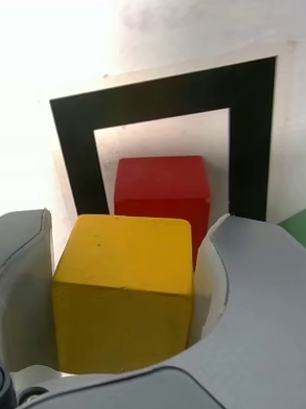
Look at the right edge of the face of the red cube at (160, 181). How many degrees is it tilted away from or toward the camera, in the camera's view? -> away by 1°
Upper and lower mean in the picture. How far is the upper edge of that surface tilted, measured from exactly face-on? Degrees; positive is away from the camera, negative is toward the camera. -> 63
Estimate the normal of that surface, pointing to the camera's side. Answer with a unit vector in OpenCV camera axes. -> (0.00, -0.86, -0.51)
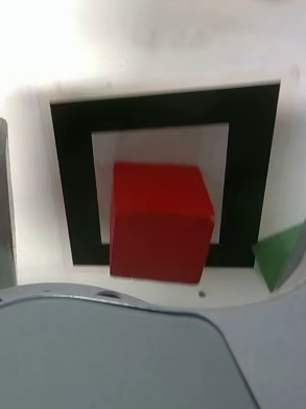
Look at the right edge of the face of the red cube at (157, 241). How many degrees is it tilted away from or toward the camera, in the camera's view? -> away by 4°
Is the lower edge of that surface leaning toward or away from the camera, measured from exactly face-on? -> away
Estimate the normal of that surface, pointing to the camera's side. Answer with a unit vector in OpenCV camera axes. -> (0.05, 0.59, -0.80)
